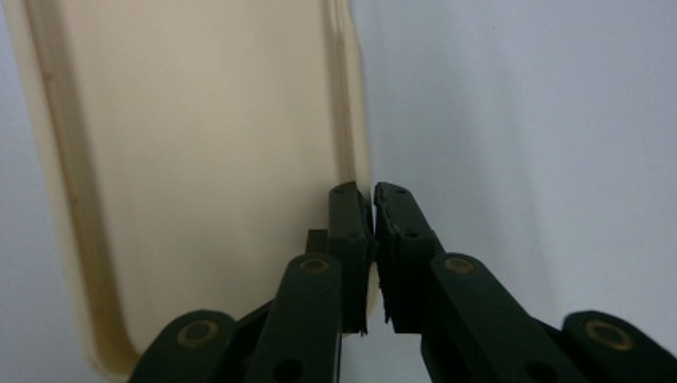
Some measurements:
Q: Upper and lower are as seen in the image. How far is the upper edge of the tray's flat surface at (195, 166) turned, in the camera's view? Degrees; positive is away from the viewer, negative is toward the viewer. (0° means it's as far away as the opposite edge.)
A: -4
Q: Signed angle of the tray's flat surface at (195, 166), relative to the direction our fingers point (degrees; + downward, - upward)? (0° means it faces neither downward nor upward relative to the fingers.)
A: -10
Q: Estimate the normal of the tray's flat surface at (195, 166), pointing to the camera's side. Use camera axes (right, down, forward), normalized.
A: (0.25, 0.14, -0.96)
